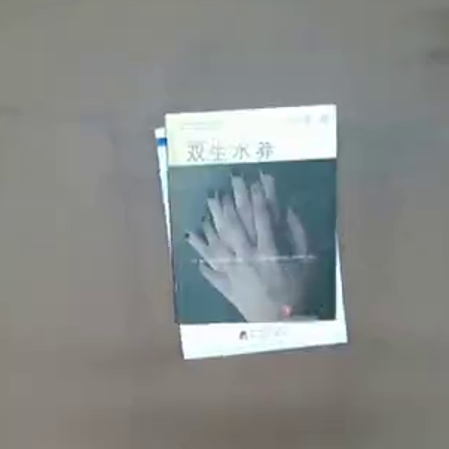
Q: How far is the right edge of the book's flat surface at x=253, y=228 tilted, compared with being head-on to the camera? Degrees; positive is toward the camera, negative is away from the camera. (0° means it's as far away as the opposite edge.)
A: -3
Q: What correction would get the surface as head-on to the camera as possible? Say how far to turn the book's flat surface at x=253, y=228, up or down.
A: Turn it up by 1°
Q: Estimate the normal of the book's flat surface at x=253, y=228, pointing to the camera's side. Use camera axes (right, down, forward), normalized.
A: (0.00, 0.01, -1.00)
